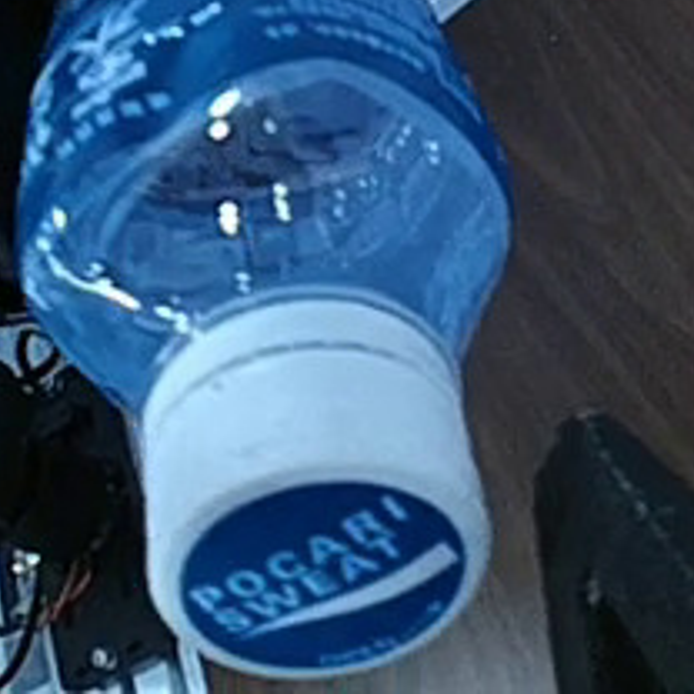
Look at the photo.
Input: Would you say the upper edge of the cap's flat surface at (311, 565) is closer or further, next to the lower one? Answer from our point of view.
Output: Closer.
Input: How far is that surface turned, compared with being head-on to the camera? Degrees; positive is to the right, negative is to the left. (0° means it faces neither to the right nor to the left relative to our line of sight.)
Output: 5
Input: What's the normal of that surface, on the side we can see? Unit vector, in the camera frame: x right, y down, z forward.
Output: x=0.10, y=0.54, z=-0.84
